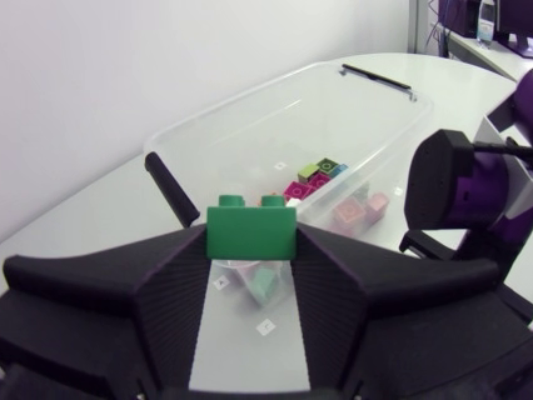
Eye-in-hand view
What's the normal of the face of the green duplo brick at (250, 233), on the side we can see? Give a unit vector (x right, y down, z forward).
x=0.04, y=0.03, z=-1.00
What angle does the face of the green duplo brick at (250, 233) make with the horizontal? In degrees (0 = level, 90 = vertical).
46 degrees
